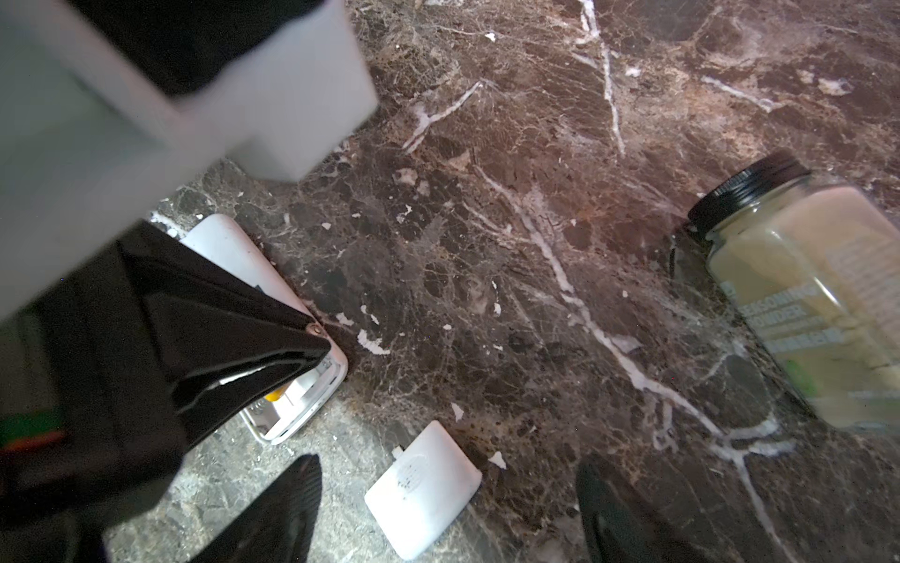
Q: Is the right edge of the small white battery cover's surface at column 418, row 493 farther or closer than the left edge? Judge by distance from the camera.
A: Closer
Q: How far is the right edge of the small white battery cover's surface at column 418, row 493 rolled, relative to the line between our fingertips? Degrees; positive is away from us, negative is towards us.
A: -10
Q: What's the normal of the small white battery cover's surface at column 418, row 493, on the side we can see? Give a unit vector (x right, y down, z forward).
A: [-0.16, -0.38, -0.91]
